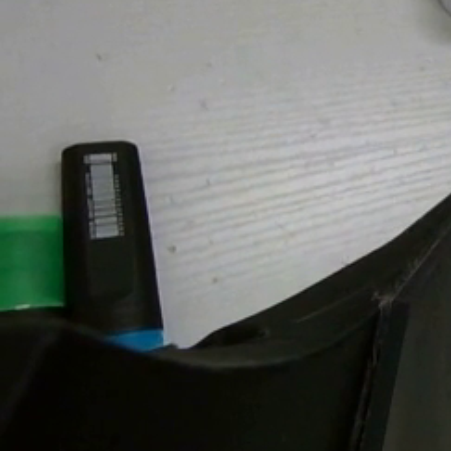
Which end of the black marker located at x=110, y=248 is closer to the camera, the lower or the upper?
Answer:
lower
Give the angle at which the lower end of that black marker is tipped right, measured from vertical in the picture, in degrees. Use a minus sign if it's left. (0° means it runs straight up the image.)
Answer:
9
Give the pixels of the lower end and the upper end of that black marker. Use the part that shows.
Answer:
x=127, y=355 and x=93, y=142
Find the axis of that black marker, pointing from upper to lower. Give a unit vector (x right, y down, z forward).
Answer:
x=0.20, y=0.93, z=-0.31
